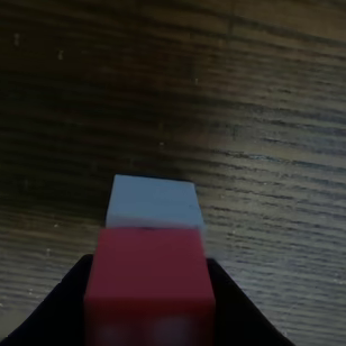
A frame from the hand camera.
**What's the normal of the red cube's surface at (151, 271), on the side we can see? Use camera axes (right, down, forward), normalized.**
x=0.08, y=-0.90, z=-0.43

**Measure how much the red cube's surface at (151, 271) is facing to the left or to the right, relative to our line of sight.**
5 degrees right

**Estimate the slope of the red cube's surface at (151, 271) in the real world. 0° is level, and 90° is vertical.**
87 degrees

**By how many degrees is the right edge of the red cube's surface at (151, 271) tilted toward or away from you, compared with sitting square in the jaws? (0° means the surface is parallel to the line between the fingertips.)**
3 degrees away

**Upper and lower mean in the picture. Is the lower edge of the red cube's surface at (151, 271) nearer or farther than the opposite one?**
Nearer

